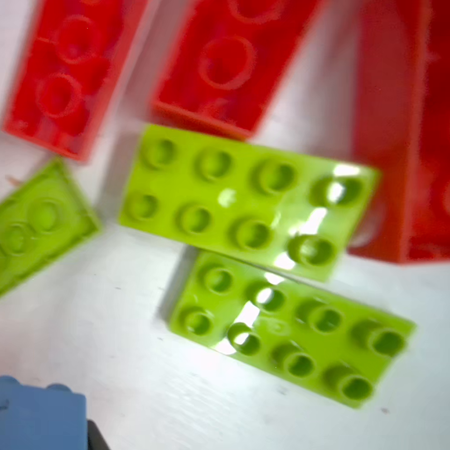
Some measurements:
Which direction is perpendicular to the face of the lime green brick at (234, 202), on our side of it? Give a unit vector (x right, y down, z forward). x=0.24, y=0.07, z=-0.97
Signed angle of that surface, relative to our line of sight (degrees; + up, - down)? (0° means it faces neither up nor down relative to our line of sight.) -1
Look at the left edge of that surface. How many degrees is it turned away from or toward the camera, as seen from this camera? 15 deg toward.
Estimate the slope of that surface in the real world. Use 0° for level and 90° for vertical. 1 deg.
